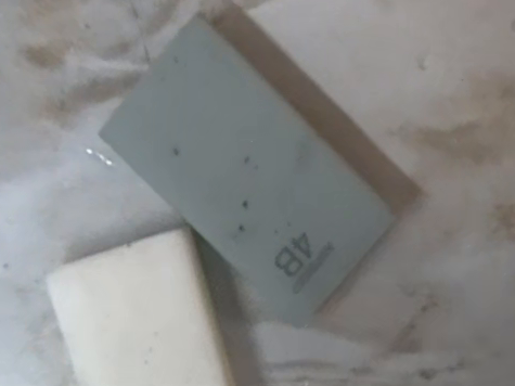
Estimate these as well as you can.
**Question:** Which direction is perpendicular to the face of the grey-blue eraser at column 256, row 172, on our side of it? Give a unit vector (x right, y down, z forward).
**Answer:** x=-0.10, y=0.00, z=-1.00

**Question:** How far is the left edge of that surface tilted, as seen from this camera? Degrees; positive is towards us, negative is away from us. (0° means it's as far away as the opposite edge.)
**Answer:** -6

